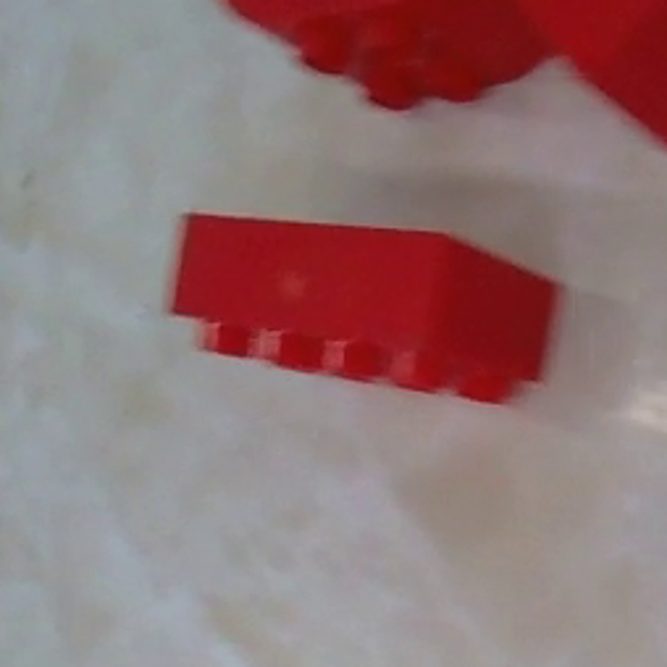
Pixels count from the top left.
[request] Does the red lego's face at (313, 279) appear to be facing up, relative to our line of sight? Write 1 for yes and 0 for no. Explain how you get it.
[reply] Normal (right, down, forward): [-0.72, -0.16, -0.67]
Result: 1
